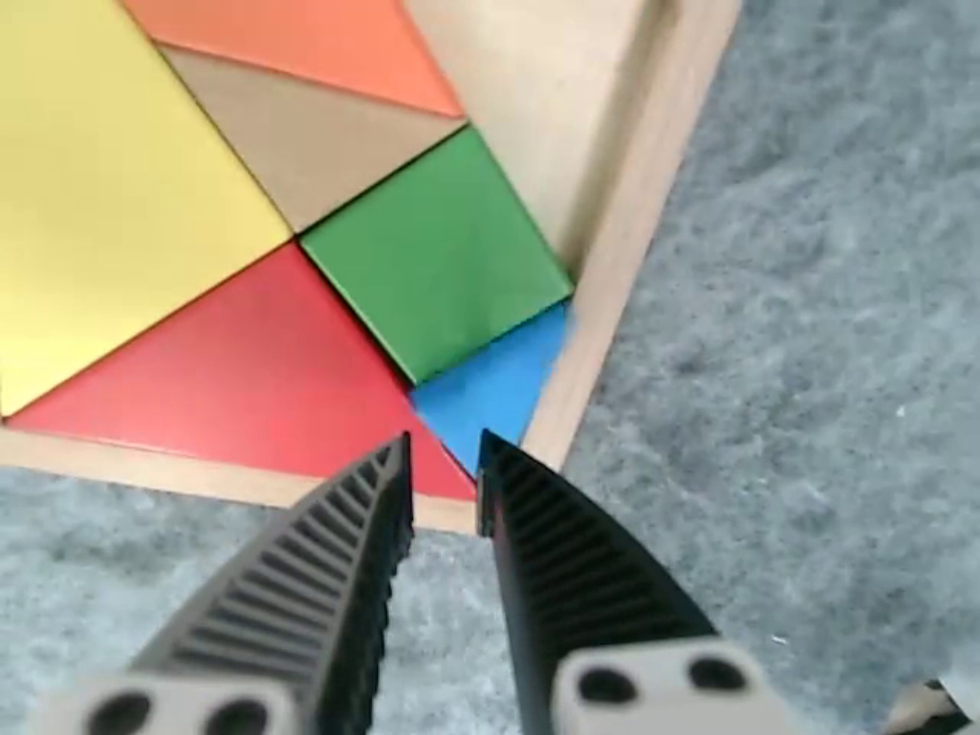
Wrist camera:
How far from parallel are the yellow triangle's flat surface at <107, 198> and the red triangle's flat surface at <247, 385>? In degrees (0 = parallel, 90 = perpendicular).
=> 0 deg
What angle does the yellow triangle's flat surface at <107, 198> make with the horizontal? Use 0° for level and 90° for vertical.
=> 2 deg
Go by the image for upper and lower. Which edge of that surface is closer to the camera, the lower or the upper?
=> upper
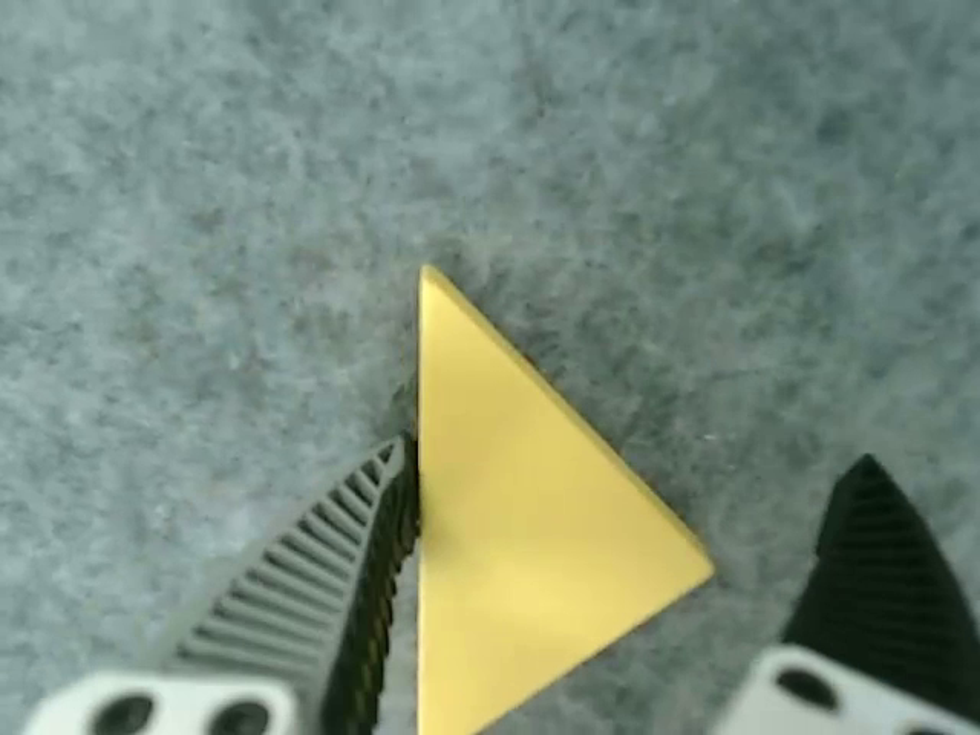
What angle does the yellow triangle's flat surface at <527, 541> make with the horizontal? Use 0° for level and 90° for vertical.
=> 6 deg
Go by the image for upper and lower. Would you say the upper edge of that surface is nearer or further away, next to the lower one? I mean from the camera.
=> nearer
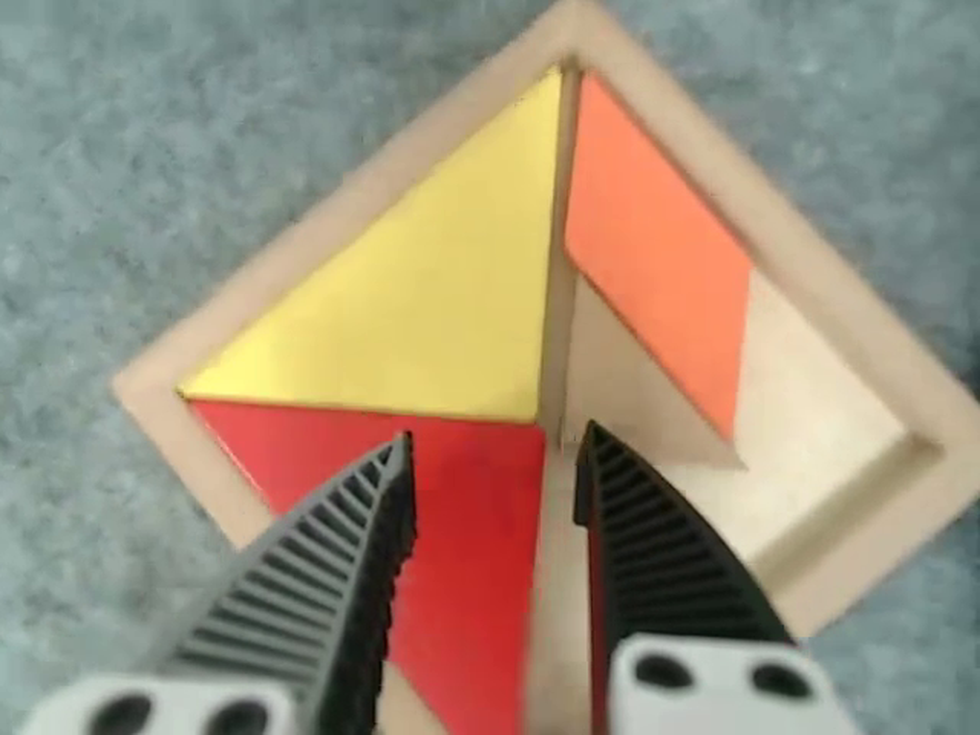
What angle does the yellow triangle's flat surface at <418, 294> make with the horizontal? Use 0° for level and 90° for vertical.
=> 1 deg
